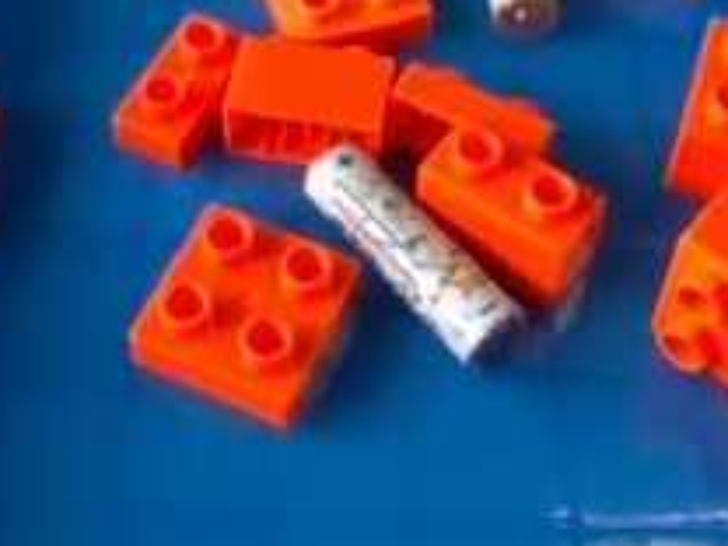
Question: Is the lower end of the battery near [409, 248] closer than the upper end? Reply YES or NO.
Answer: YES

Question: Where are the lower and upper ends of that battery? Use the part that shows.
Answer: [499, 347] and [322, 153]

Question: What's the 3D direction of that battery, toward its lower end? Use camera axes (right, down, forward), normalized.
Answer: [0.62, 0.69, -0.38]

